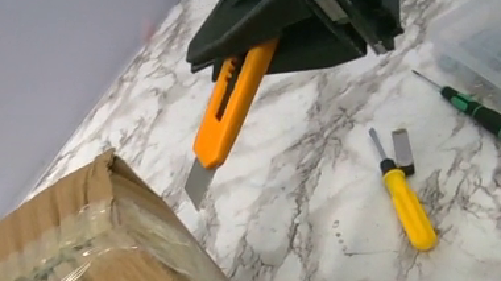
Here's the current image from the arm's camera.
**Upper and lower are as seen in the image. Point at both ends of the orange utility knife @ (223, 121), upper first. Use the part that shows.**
(261, 32) and (187, 203)

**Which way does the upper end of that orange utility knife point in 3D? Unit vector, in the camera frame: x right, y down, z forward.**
(0.40, -0.91, 0.12)

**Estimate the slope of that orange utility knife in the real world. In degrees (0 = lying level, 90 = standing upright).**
24°

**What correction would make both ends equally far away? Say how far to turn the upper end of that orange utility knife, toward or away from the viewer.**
turn it toward the viewer by 8°

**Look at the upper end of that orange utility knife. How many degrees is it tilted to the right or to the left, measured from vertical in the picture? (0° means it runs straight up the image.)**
to the right by 23°

